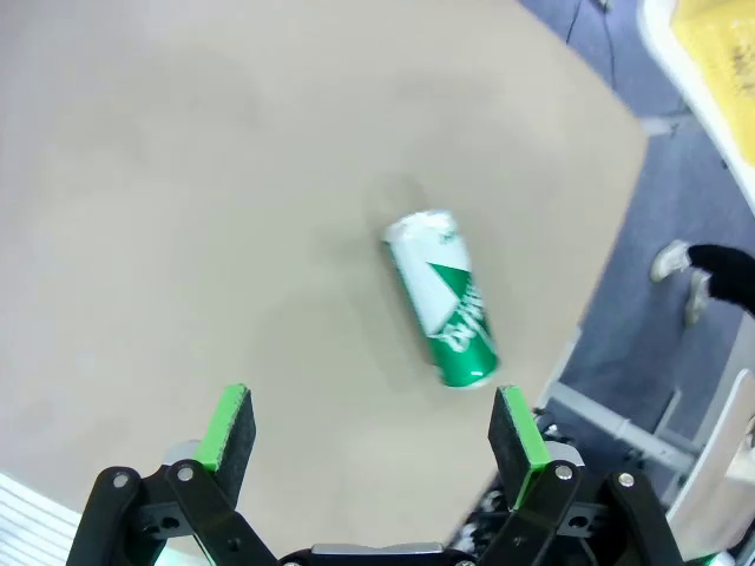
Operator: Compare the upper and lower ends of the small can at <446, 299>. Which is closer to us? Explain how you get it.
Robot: Ends: lower <478, 386>; upper <412, 214>
Axis, upper to lower (right, down, forward): x=0.38, y=0.91, z=0.14
Result: The upper end.
